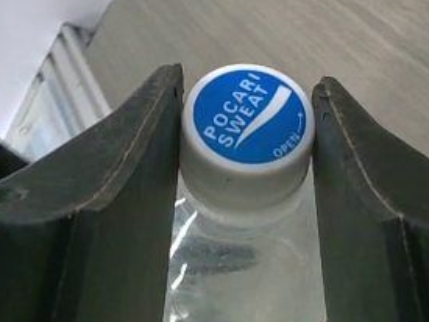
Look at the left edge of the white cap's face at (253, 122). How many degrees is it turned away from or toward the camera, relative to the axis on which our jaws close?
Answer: Toward by 2°.
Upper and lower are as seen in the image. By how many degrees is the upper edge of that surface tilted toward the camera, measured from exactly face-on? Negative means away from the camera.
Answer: -35
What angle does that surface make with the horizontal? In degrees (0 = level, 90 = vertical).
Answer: 53°.
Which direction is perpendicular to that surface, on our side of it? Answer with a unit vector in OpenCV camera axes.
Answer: (-0.01, -0.52, -0.85)
